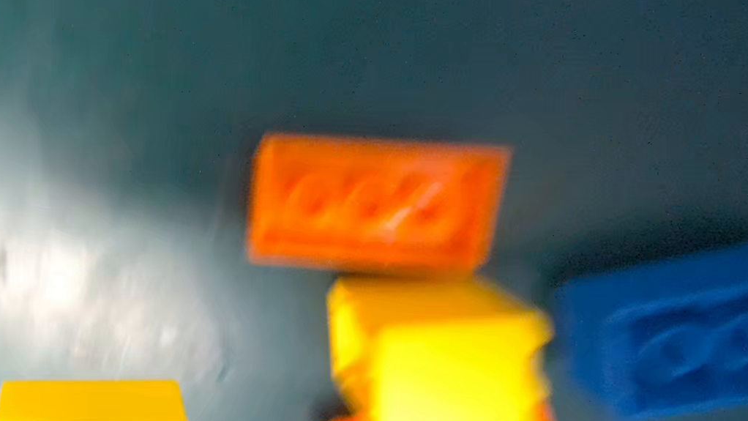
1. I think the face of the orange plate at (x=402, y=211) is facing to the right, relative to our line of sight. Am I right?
Yep
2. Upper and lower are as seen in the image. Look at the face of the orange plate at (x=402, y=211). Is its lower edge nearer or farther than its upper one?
Farther
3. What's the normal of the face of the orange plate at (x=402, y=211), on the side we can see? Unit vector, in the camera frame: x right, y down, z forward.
(0.43, 0.17, -0.89)
